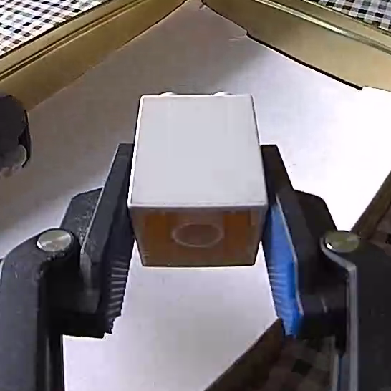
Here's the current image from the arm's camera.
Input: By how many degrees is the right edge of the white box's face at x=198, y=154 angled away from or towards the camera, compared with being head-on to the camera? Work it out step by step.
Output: Normal (right, down, forward): [-0.01, -0.56, -0.83]
Result: 0°
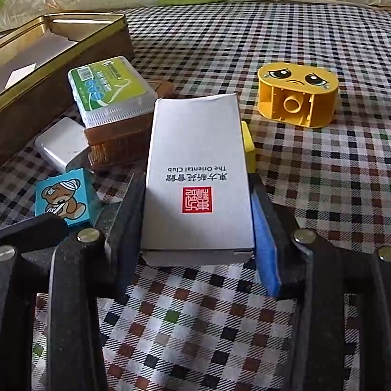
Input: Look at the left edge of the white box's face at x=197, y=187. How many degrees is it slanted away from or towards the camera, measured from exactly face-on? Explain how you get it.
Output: Normal (right, down, forward): [-0.09, -0.42, -0.90]
Result: away from the camera by 5°
